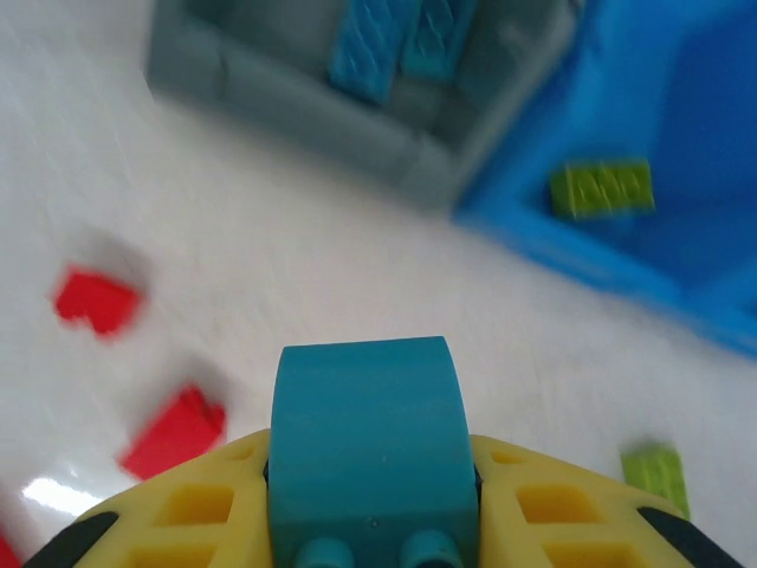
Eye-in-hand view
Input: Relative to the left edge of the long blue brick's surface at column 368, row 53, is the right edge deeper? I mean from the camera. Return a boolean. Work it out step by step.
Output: Normal (right, down, forward): [0.20, 0.00, -0.98]
Result: true
